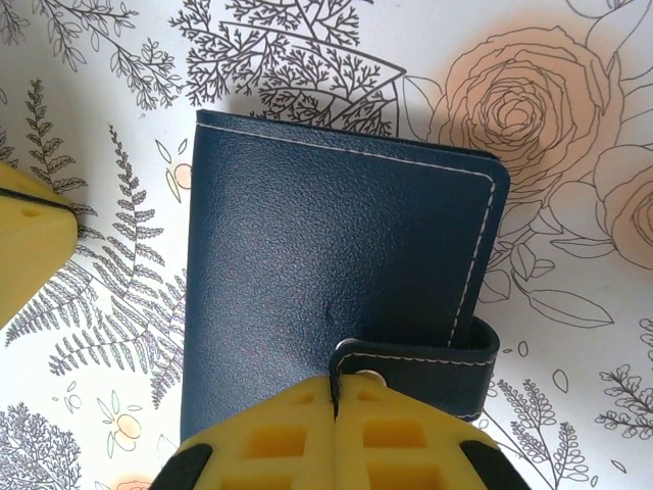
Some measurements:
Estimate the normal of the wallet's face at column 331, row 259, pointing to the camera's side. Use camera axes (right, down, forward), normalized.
(-0.25, 0.25, -0.94)

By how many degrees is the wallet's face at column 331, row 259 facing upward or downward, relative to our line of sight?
17° down.

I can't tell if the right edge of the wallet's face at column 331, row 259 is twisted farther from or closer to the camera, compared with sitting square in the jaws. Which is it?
Closer.

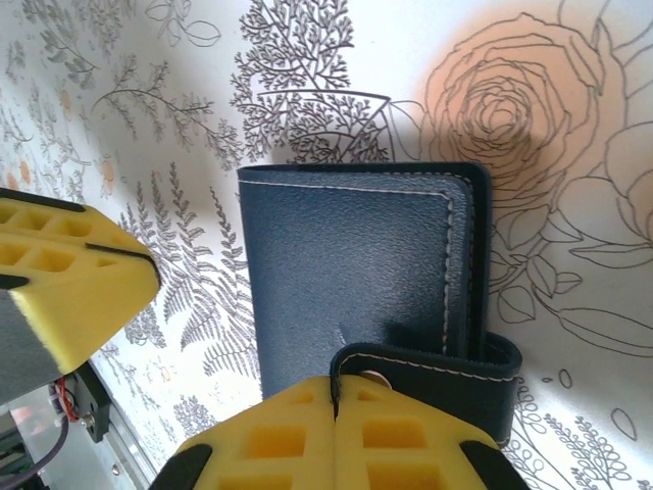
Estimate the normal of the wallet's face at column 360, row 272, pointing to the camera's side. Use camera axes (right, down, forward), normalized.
(-0.63, 0.25, -0.73)

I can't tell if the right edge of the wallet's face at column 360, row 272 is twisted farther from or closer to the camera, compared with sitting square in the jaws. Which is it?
Closer.

